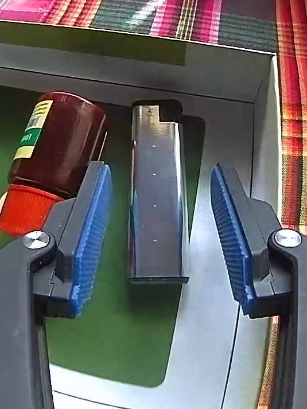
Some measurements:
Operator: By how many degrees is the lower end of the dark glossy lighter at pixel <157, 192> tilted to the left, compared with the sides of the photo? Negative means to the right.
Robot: -1
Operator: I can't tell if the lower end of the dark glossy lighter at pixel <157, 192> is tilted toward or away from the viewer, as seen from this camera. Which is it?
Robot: toward
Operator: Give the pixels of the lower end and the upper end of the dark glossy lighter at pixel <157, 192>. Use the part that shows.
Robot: <159, 284> and <156, 100>
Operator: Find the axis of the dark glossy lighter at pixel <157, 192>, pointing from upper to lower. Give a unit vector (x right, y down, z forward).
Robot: [0.01, 0.95, -0.32]
